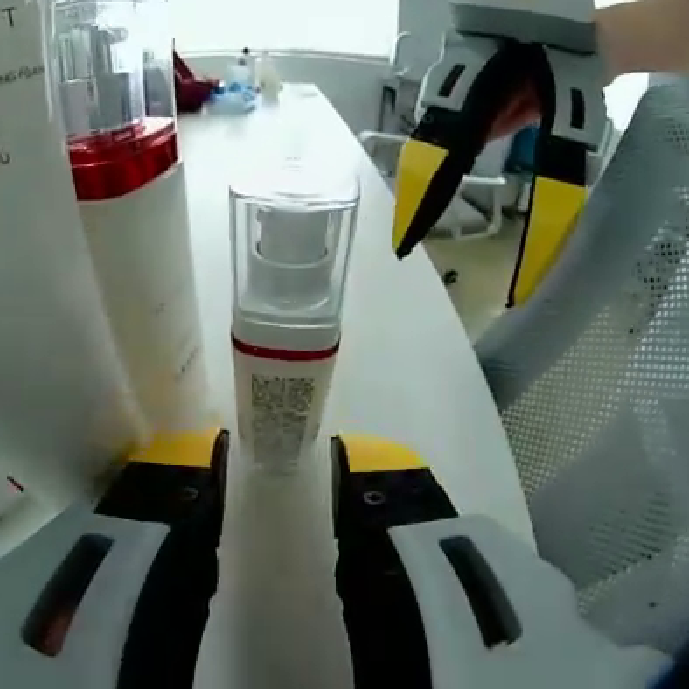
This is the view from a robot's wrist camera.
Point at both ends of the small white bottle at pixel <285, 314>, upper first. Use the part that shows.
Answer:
<294, 157> and <273, 469>
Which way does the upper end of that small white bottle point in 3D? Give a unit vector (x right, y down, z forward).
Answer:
(0.15, -0.74, -0.65)
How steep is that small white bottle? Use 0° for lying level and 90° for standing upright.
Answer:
87°
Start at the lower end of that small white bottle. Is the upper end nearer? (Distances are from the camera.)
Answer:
Yes
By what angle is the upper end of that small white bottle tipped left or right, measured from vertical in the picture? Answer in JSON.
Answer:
{"direction": "right", "degrees": 4}
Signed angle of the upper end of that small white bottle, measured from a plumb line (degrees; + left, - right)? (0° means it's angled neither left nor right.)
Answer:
0
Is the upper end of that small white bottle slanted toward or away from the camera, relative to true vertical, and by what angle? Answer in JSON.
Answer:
{"direction": "away", "degrees": 3}
